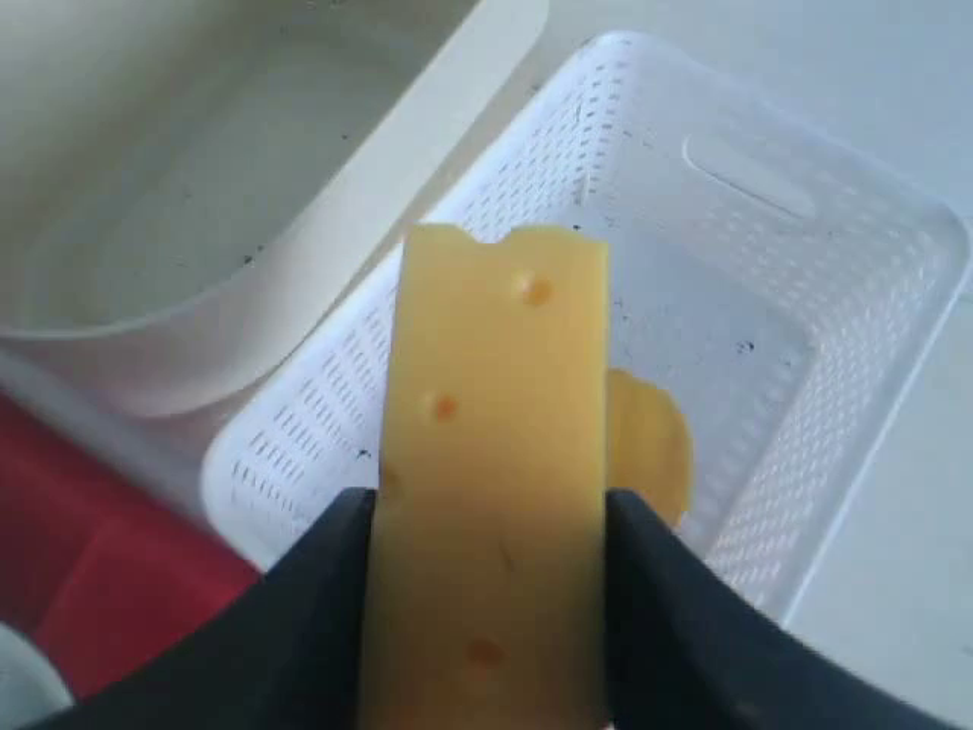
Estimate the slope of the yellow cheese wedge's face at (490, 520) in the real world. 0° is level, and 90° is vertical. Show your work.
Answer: Normal (right, down, forward): x=-0.01, y=-0.30, z=-0.96
Up: x=0.04, y=-0.36, z=-0.93
Result: 5 degrees
